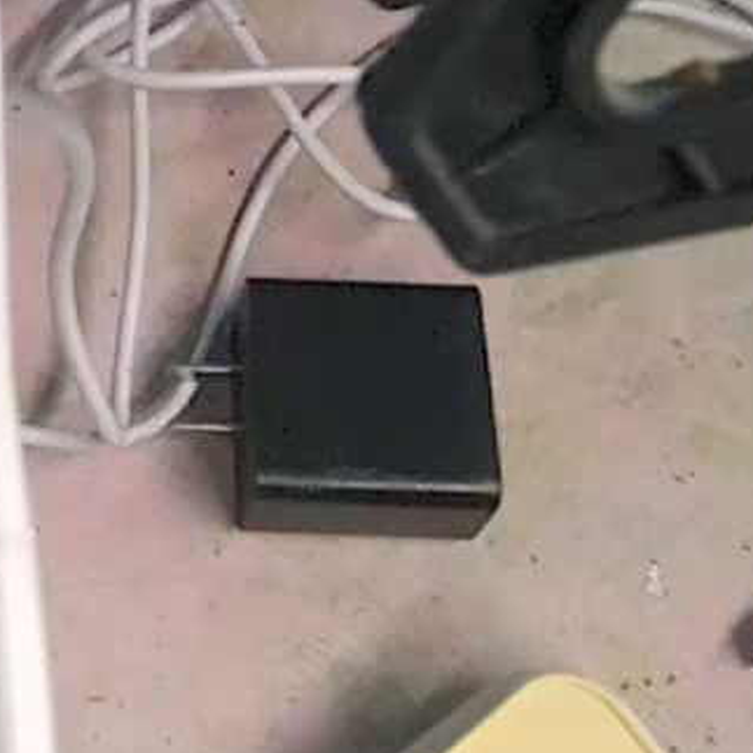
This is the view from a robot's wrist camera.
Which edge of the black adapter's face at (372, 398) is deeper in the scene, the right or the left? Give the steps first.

Normal (right, down, forward): x=0.19, y=-0.39, z=-0.90
Result: Right

